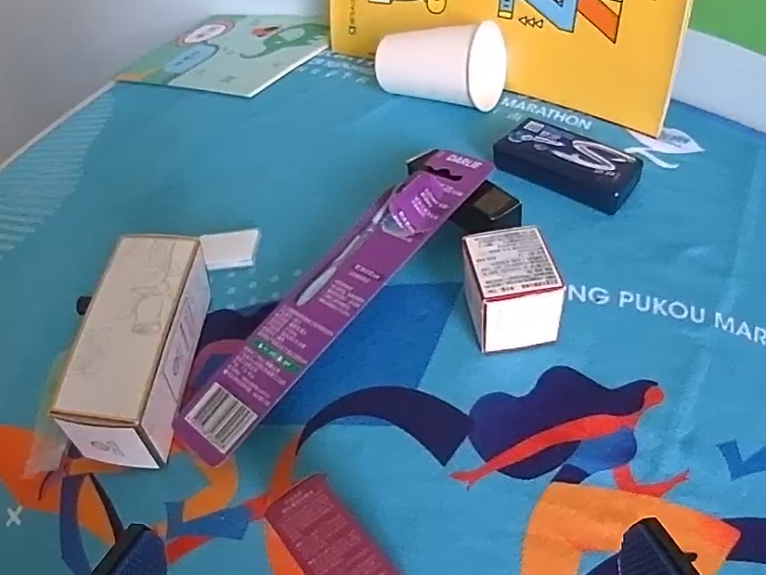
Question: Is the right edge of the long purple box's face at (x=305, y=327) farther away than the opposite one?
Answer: No.

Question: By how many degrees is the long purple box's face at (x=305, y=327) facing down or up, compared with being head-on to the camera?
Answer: 37 deg up.

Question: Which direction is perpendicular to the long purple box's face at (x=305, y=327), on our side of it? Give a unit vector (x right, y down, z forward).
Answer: [-0.22, -0.63, -0.75]

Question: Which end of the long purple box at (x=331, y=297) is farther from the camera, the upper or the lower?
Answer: The upper end.

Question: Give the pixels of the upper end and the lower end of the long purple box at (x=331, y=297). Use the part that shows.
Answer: (x=475, y=148) and (x=193, y=453)

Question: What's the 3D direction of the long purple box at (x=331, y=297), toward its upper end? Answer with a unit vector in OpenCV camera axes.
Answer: [0.62, -0.69, 0.36]

